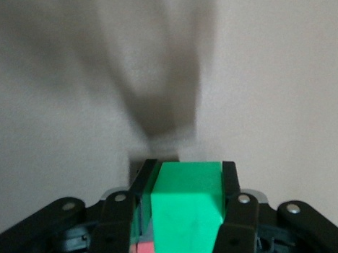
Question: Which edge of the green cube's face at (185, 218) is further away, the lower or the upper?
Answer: lower

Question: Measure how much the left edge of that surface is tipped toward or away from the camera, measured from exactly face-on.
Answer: 7 degrees away

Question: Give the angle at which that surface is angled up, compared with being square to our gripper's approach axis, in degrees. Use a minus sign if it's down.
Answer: -3

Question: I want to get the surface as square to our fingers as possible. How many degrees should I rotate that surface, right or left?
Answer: turn it 1 degree right

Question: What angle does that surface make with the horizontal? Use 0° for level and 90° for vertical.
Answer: 21 degrees

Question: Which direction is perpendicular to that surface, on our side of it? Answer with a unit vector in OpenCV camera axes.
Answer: x=-0.16, y=0.30, z=-0.94

